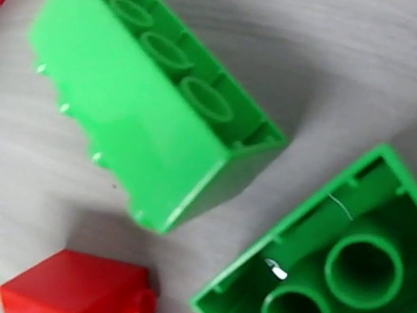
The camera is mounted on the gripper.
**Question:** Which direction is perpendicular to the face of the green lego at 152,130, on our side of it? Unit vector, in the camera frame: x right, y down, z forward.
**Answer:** (-0.45, 0.07, -0.89)

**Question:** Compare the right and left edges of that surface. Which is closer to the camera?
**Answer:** Right.

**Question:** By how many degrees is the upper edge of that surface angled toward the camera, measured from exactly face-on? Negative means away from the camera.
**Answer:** 1

